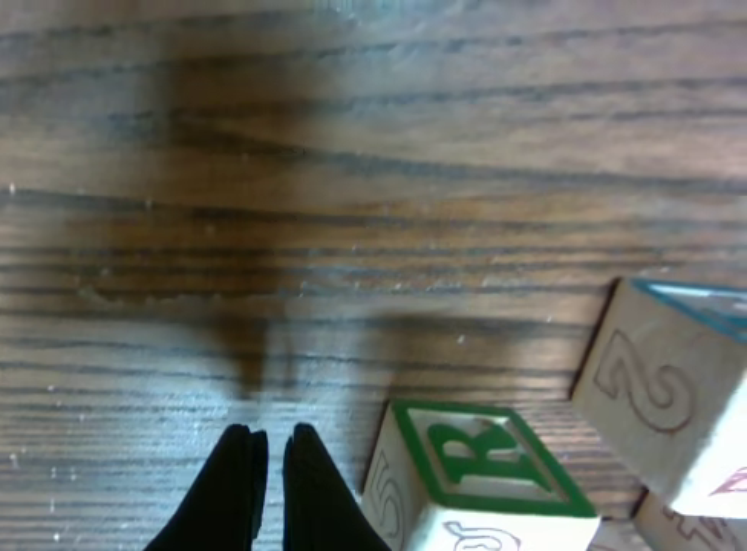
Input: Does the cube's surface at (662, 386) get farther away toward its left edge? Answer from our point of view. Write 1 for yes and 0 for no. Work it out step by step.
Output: Normal (right, down, forward): x=-0.95, y=-0.11, z=-0.30
Result: 1
